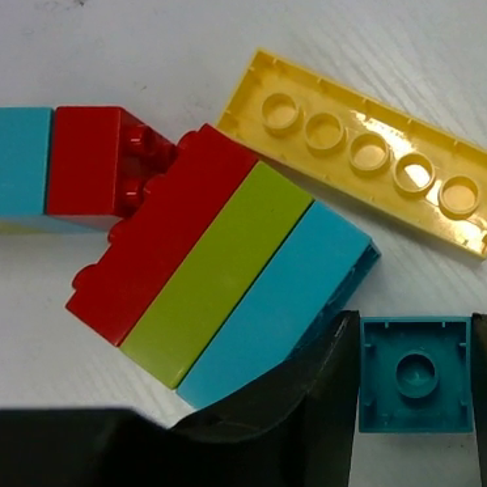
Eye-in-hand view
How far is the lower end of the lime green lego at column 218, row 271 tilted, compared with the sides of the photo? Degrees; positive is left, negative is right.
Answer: 35
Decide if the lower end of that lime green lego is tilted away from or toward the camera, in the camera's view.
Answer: away from the camera
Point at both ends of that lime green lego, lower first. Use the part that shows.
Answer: column 146, row 374 and column 285, row 178
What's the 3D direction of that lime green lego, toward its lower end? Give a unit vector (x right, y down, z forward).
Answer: x=-0.56, y=0.82, z=0.08
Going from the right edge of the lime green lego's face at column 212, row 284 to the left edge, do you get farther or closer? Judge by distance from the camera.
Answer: farther
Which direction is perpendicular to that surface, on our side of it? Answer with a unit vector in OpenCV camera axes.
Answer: x=-0.33, y=-0.13, z=-0.93
